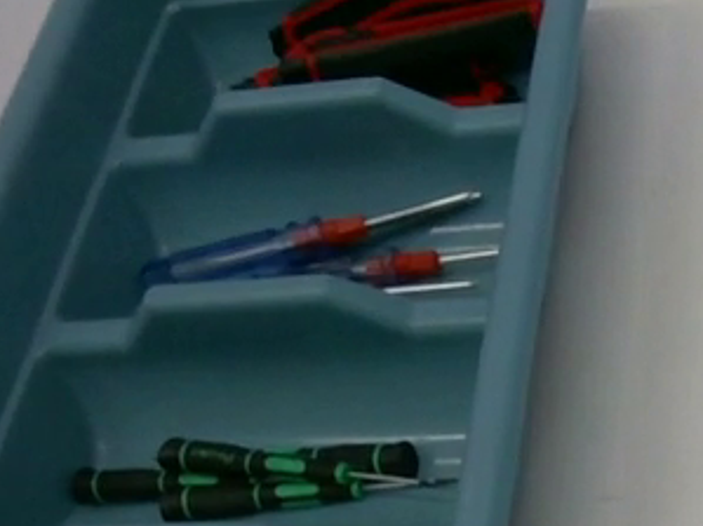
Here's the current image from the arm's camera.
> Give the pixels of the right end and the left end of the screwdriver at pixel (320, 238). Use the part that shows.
(482, 199) and (141, 280)
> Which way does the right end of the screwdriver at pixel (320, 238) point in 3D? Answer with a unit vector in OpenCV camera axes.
[0.94, -0.28, -0.22]
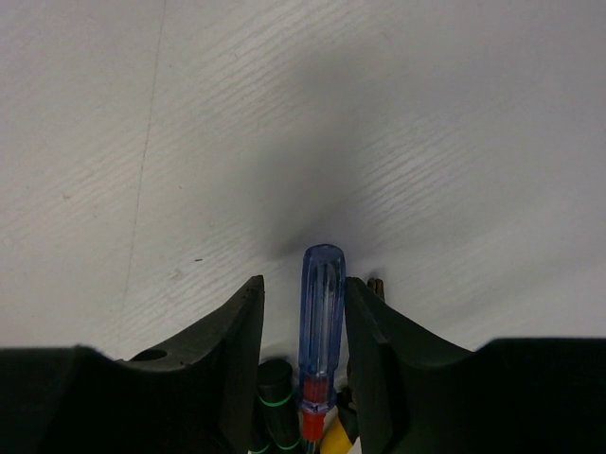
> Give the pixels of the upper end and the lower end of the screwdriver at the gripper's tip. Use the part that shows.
(325, 244) and (313, 453)
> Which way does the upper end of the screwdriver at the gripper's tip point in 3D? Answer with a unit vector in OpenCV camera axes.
[0.03, -0.95, -0.30]
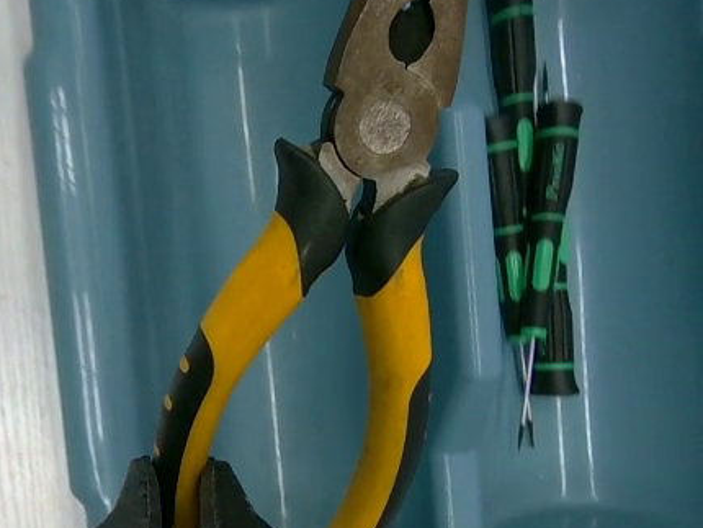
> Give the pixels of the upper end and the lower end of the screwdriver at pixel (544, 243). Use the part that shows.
(560, 100) and (529, 375)
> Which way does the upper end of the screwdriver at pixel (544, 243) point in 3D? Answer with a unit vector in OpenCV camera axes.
[0.04, -1.00, -0.01]
